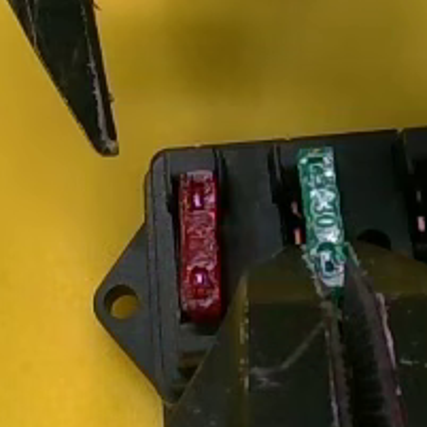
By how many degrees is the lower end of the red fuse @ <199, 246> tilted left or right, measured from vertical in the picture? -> 0°
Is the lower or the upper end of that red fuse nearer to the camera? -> the lower end
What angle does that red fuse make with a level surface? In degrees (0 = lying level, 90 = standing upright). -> 1°
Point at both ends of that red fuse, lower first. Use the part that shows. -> <199, 322> and <199, 171>
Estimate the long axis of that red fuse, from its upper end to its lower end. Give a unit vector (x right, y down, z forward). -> x=0.00, y=0.95, z=-0.31
